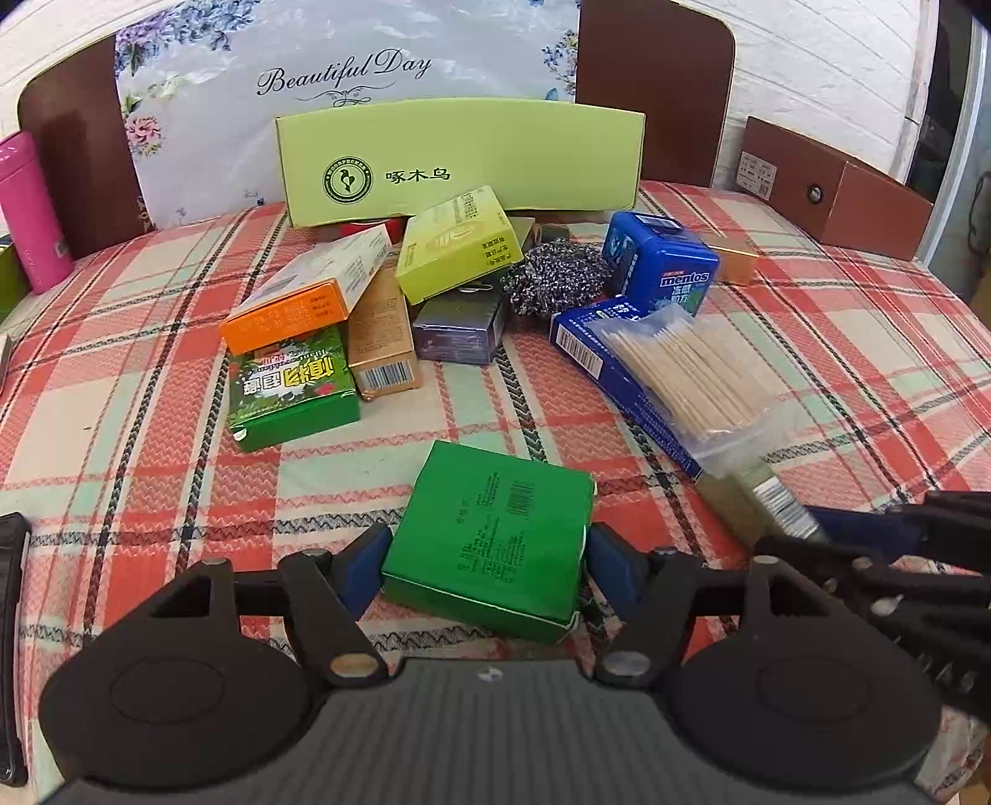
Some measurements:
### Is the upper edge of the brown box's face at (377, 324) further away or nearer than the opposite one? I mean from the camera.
further away

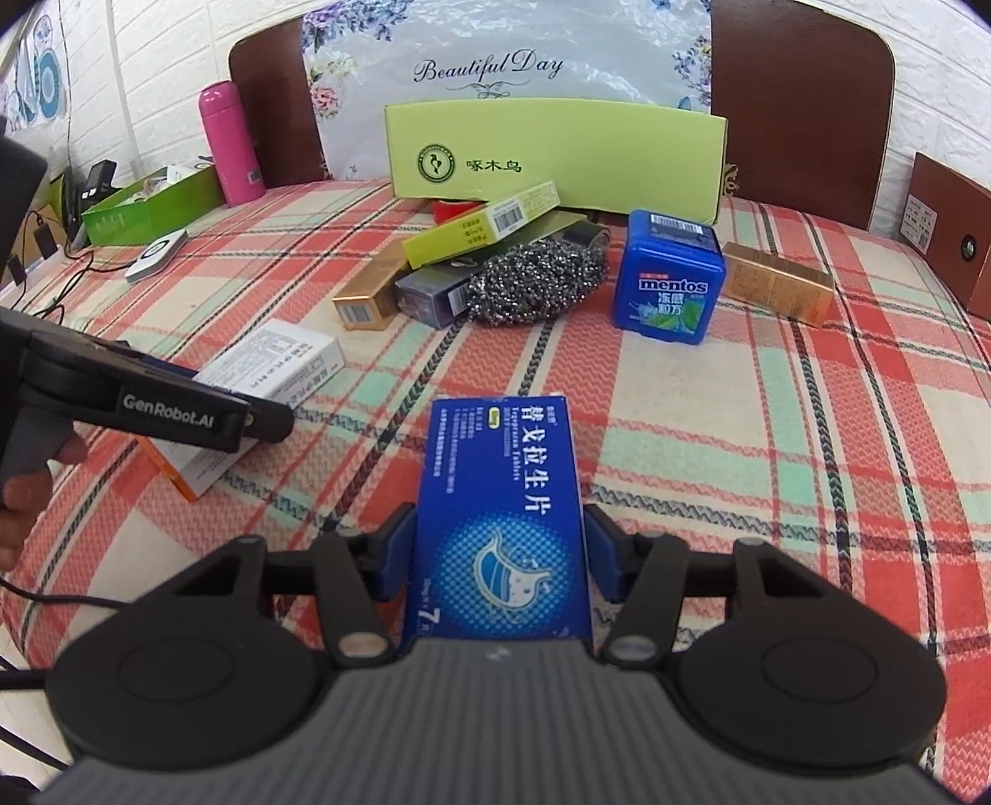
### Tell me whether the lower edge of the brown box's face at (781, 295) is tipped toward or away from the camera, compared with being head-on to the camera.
away from the camera

